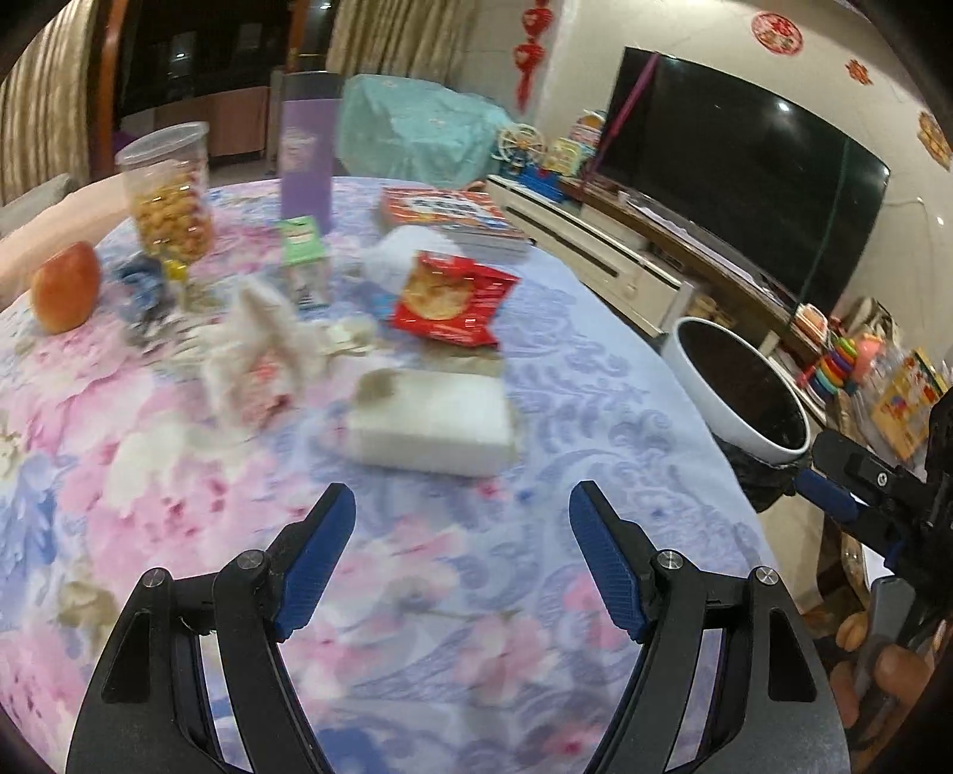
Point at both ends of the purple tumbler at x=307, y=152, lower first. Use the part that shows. x=305, y=235 and x=314, y=71
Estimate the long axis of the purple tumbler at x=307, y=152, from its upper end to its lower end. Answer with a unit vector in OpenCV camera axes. x=-0.21, y=0.71, z=0.67
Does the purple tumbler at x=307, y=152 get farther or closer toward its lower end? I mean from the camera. Farther.
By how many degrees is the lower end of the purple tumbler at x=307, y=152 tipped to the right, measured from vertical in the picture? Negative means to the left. -3
